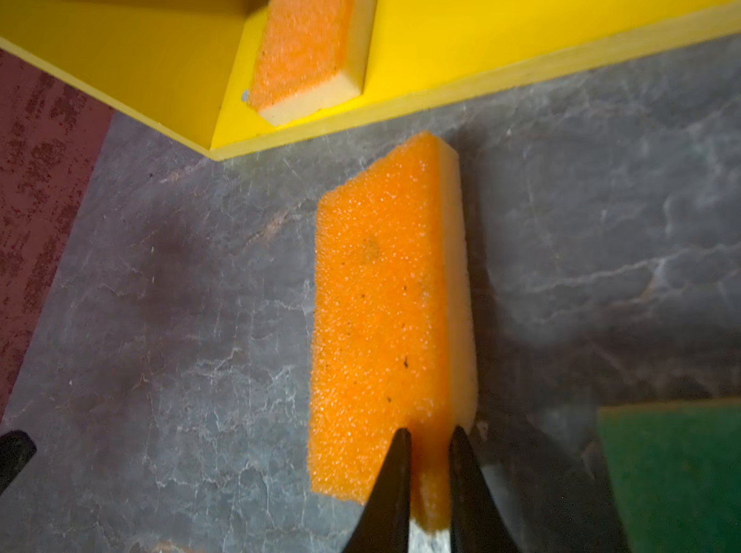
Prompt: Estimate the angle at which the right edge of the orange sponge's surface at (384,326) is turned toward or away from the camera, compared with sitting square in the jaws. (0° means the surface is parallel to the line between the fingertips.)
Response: toward the camera by 36 degrees

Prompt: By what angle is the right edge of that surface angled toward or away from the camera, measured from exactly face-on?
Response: toward the camera by 42 degrees

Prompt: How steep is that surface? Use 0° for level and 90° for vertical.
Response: 8 degrees

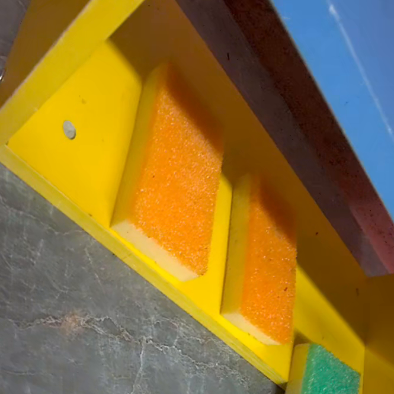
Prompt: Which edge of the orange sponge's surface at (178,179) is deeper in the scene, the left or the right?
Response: the right edge

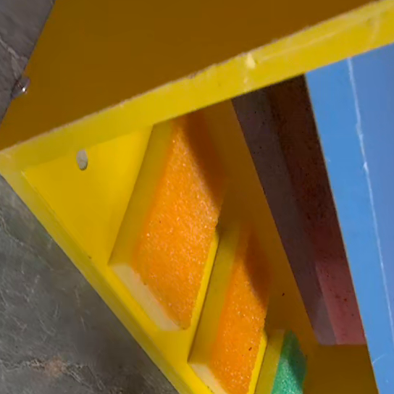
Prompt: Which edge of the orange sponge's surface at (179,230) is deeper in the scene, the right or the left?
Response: the right edge

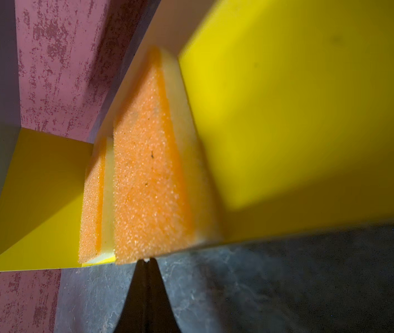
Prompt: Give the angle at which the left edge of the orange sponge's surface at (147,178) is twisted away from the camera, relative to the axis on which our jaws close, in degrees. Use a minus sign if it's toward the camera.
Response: 59

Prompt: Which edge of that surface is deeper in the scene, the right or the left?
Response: the left edge

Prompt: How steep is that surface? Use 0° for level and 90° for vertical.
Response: 3 degrees

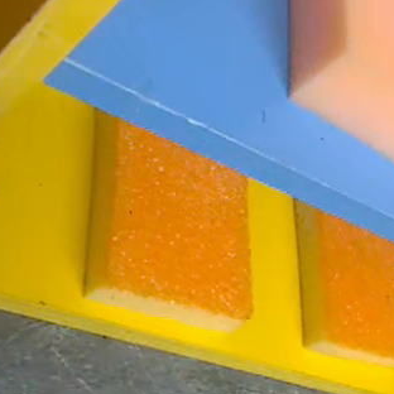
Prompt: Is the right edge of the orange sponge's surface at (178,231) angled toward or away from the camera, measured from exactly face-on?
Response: away from the camera

